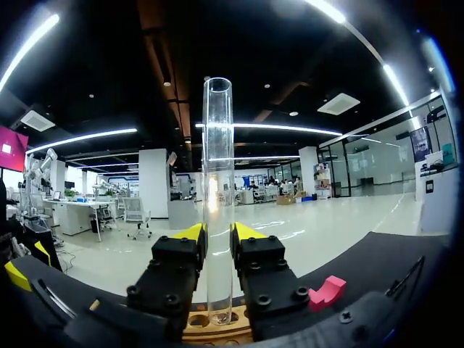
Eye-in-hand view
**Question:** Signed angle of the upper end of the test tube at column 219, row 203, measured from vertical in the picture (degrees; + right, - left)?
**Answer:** 0

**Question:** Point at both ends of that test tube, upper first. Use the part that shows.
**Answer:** column 219, row 77 and column 220, row 325

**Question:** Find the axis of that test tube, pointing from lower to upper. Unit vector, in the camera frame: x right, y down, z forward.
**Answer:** [-0.01, -1.00, 0.07]

